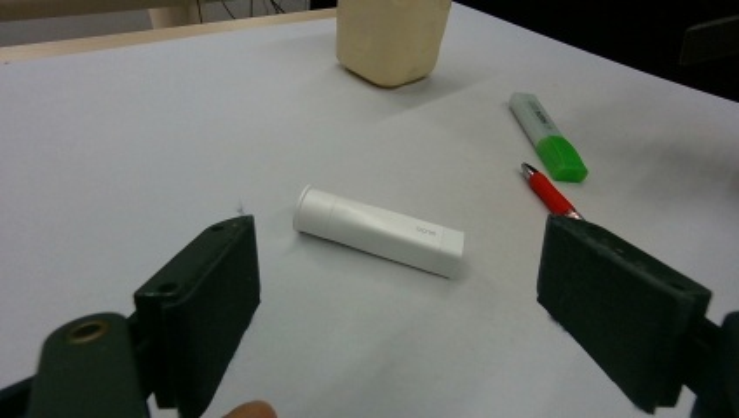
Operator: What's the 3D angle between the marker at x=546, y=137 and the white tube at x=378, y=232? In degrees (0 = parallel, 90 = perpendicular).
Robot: 73 degrees
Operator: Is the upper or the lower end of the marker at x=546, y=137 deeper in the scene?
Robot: The upper end
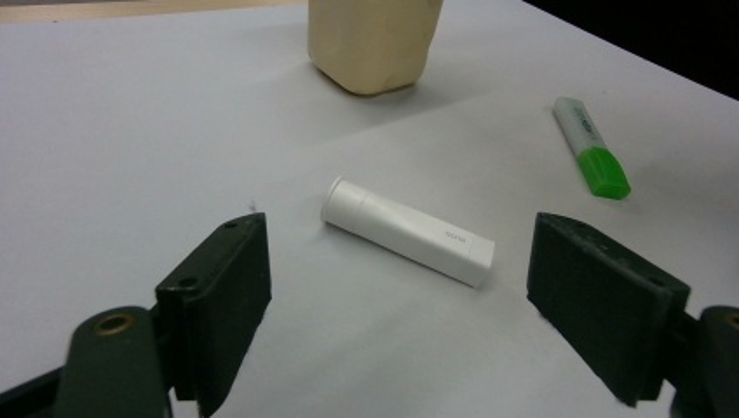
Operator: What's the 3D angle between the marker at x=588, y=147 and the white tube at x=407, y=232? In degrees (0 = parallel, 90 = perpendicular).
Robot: 74 degrees
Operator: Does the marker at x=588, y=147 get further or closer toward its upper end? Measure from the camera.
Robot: Further
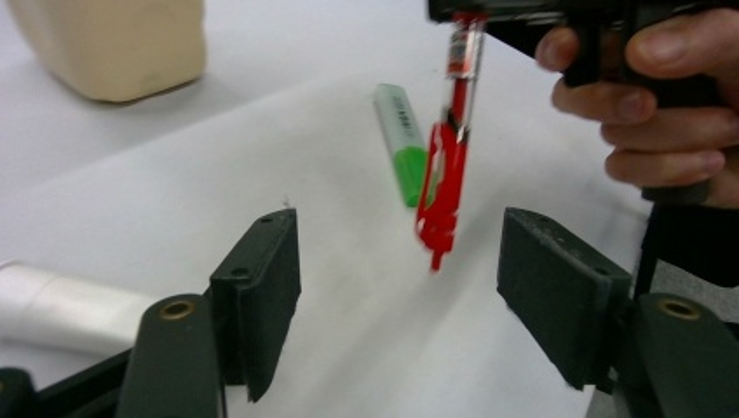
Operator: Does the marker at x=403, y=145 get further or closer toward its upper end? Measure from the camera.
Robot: Further
